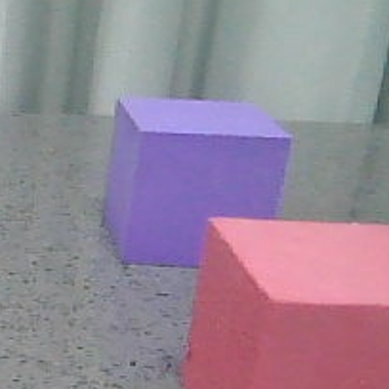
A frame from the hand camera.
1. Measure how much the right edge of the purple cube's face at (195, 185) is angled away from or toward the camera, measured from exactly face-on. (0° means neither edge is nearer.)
away by 12 degrees
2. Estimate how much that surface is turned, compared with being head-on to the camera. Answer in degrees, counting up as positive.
-19
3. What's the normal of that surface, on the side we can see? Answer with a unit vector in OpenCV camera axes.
[0.19, 0.33, -0.93]
